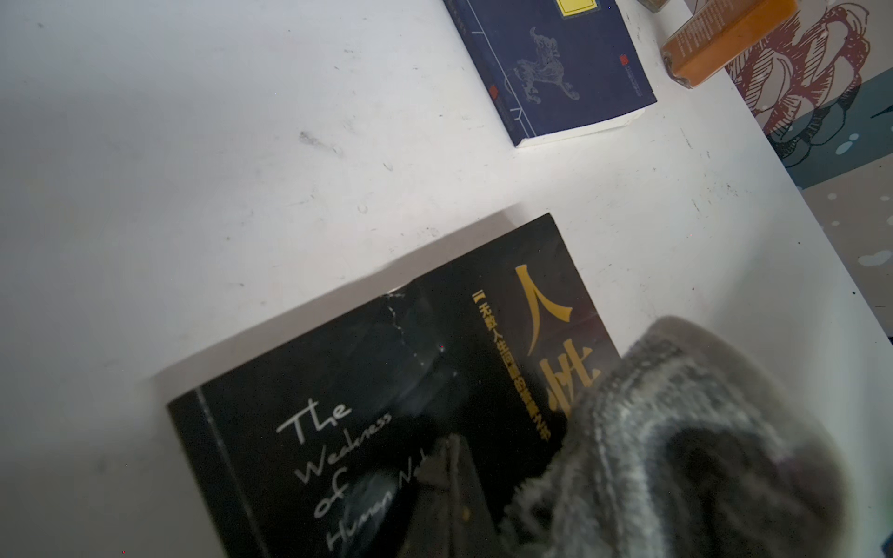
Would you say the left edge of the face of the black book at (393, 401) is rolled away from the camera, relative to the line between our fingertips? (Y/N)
N

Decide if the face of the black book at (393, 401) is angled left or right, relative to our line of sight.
right

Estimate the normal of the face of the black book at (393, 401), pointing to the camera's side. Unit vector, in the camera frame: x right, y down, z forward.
(0.38, -0.26, -0.89)

